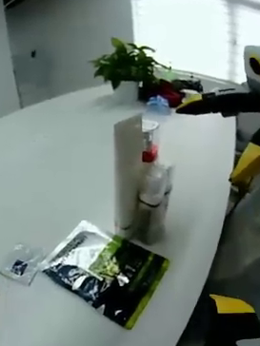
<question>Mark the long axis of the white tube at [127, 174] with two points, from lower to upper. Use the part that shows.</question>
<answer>[123, 234] and [130, 113]</answer>
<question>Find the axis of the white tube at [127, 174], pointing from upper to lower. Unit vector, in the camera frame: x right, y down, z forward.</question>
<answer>(-0.07, 0.88, 0.46)</answer>
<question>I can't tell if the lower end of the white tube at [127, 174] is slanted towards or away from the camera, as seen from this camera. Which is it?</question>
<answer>Away from the camera.</answer>
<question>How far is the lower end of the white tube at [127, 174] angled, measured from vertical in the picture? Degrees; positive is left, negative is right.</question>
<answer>3</answer>
